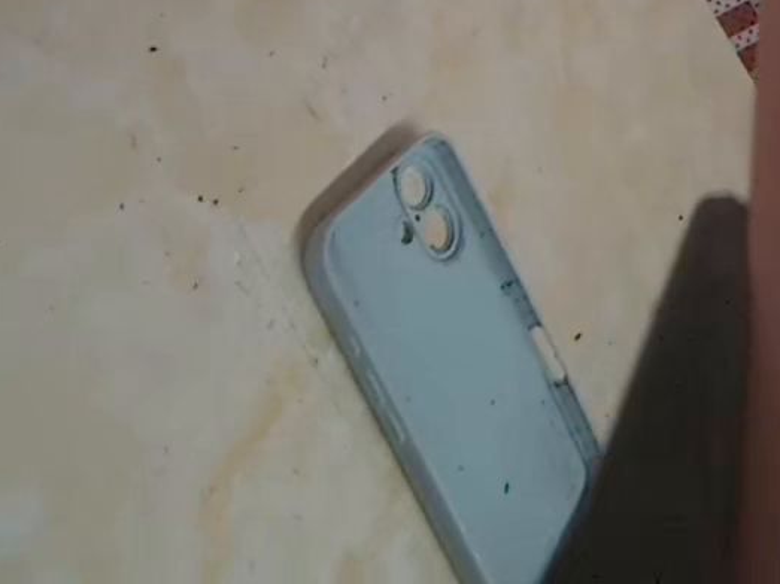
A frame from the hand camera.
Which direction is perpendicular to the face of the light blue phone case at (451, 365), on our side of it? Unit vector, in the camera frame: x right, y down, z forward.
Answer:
[0.70, -0.27, -0.67]
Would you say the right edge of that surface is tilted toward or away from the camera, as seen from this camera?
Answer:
away from the camera
